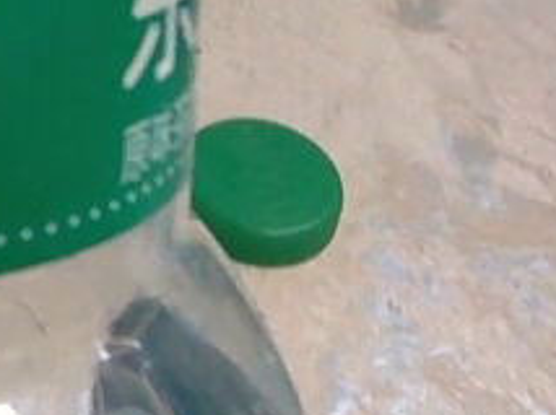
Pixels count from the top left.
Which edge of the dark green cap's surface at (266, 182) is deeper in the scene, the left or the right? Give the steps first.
Normal (right, down, forward): x=0.17, y=-0.58, z=-0.80
Result: Right
